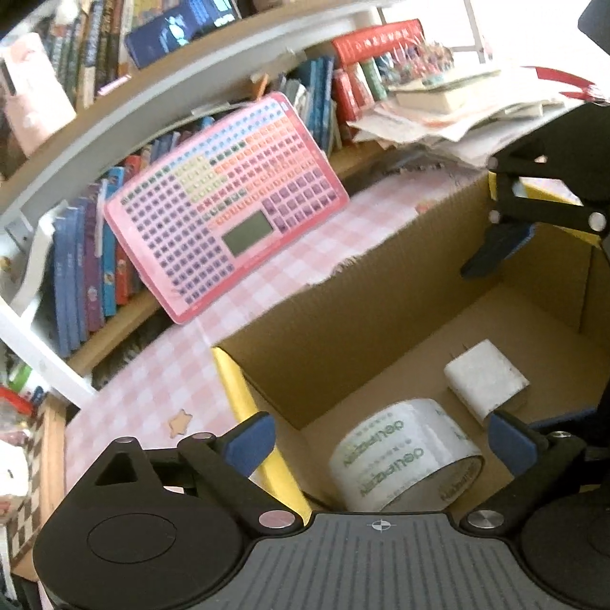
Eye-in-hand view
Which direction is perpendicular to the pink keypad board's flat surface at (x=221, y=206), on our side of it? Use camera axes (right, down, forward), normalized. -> (0.24, 0.10, -0.97)
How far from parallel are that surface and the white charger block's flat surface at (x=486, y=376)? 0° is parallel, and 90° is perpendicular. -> 65°
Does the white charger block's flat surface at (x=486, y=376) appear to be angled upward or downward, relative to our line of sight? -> Upward
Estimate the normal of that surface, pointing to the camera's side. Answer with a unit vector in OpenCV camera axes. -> (-0.40, -0.69, -0.60)
